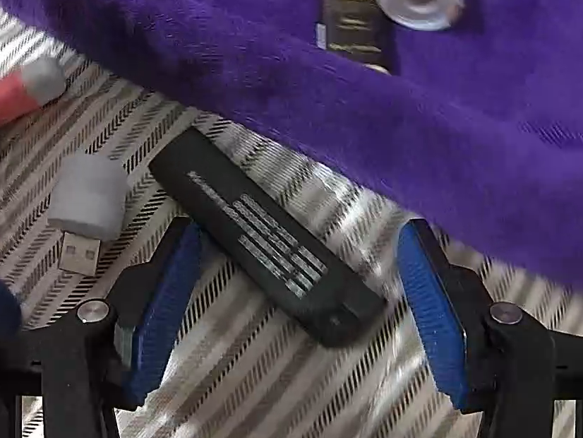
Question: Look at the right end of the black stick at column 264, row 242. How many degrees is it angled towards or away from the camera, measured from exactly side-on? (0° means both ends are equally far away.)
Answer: Towards by 14 degrees.

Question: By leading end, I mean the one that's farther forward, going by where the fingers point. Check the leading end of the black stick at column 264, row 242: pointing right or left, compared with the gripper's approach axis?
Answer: Left.

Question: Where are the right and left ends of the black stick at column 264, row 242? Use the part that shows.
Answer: column 367, row 332 and column 165, row 146

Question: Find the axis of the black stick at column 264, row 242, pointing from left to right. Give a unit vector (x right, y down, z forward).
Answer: x=0.73, y=0.65, z=-0.20

